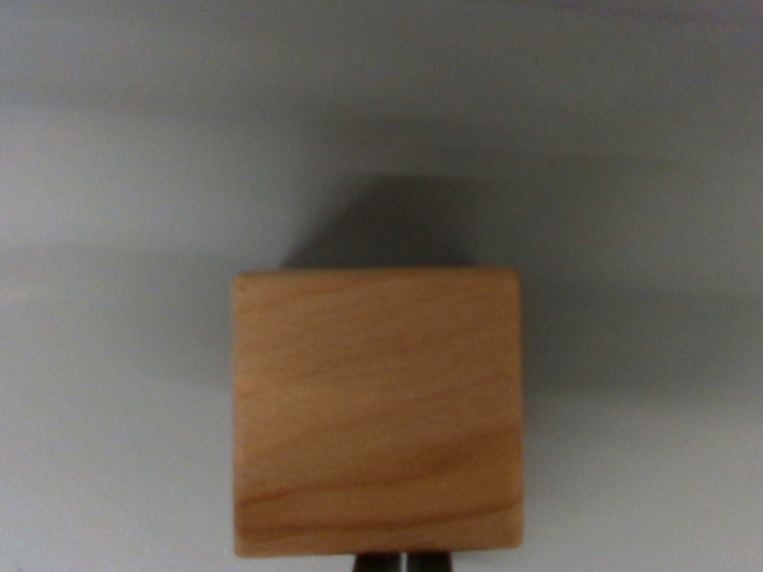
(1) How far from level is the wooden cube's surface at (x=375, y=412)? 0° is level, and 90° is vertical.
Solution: 5°
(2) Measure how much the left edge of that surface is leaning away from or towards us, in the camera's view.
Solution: 2° away from us
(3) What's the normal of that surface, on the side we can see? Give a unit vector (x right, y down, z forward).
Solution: [-0.02, 0.01, -1.00]
